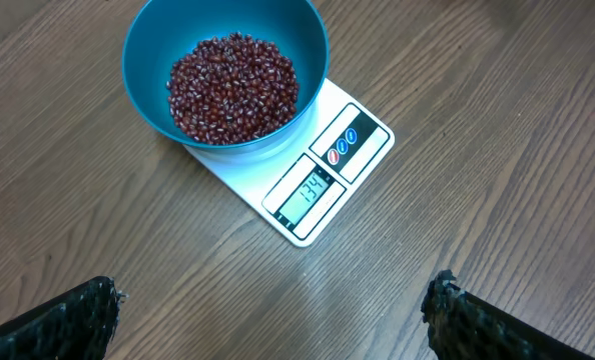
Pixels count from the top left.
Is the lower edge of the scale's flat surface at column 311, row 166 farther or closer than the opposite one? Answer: closer
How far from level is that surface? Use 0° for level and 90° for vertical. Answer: 6 degrees
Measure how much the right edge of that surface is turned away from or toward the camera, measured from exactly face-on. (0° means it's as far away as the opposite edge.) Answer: 9 degrees away
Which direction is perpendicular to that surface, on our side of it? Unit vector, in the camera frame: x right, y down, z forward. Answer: [0.11, -0.18, -0.98]
